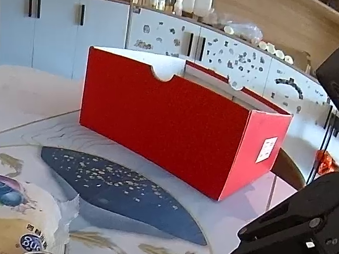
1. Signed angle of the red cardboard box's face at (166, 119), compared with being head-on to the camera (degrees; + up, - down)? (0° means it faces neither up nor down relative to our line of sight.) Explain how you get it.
Normal (right, down, forward): (-0.45, 0.08, -0.89)
Result: -5
